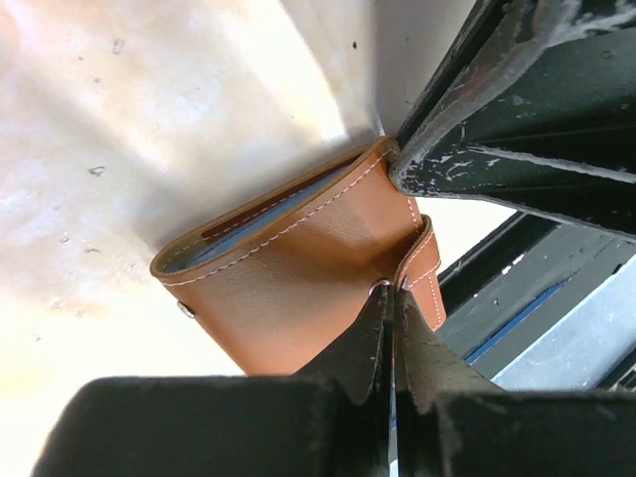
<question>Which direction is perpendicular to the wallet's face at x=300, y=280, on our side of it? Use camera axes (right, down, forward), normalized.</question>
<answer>(0.39, 0.49, -0.78)</answer>
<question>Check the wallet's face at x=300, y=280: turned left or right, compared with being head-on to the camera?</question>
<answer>Right.</answer>
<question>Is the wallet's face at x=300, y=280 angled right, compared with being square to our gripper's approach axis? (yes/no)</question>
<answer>Yes.</answer>
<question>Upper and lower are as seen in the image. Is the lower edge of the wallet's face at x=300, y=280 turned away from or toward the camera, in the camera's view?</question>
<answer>Away.</answer>
